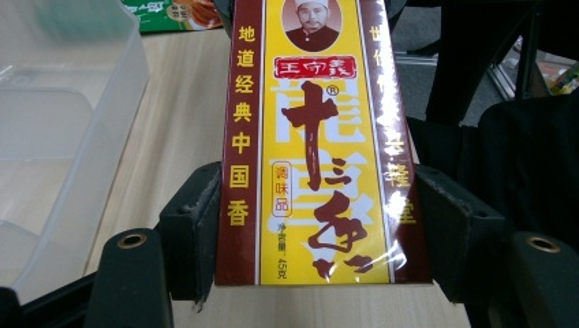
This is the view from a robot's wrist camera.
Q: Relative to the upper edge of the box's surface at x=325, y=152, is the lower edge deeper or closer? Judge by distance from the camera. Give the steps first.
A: Normal (right, down, forward): [-0.01, -0.33, -0.94]
Result: closer
